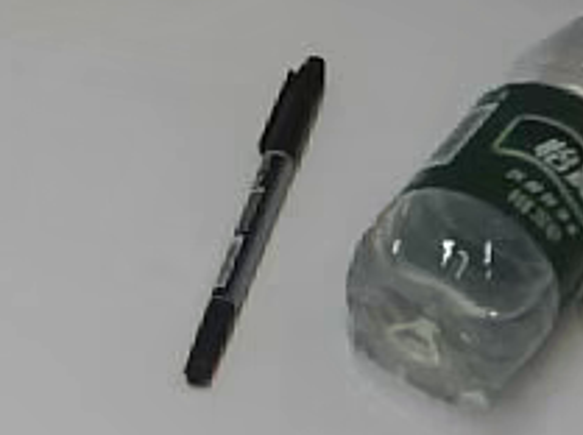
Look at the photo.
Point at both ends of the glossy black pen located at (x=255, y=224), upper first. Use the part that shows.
(x=316, y=56) and (x=196, y=386)
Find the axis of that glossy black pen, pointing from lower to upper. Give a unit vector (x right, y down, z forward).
(0.25, -0.73, 0.63)
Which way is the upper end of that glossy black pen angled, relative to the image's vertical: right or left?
Right.
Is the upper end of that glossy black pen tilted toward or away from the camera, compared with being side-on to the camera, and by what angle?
Away by 39 deg.
